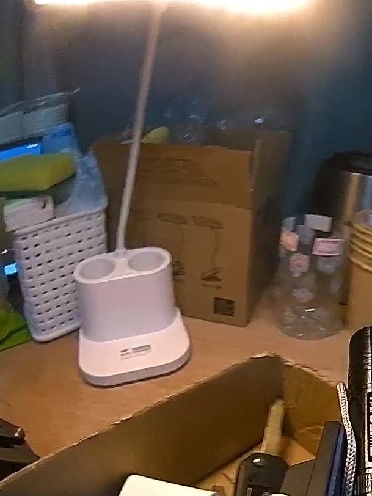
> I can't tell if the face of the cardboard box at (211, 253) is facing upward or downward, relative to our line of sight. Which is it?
down
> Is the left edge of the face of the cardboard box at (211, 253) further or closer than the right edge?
further
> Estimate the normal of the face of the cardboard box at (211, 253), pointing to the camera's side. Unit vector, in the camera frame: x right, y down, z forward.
(-0.42, 0.36, -0.83)
